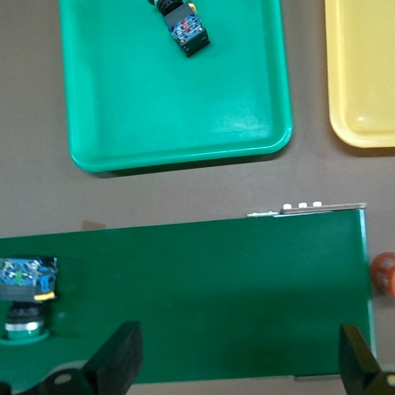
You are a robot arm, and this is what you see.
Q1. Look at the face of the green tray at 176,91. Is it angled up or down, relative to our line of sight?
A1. Up

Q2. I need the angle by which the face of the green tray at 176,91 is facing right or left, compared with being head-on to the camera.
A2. 19 degrees left

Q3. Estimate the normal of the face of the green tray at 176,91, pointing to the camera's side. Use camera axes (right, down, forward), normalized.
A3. (-0.25, -0.08, -0.96)

